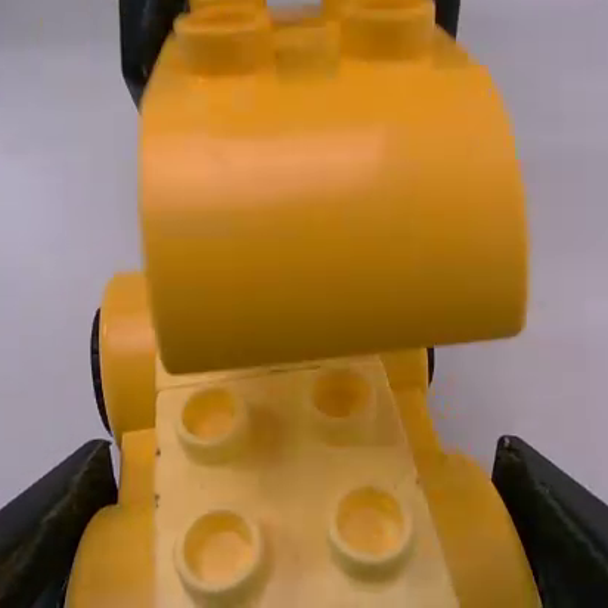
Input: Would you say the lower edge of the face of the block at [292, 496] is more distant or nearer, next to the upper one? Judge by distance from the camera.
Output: Nearer.
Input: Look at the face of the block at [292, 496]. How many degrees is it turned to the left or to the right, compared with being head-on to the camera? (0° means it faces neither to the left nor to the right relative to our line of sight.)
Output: Left by 2 degrees.
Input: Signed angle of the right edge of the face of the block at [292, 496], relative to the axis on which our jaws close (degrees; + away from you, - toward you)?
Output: 0
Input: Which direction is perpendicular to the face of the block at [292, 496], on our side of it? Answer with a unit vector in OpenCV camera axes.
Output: [-0.01, -0.60, -0.80]
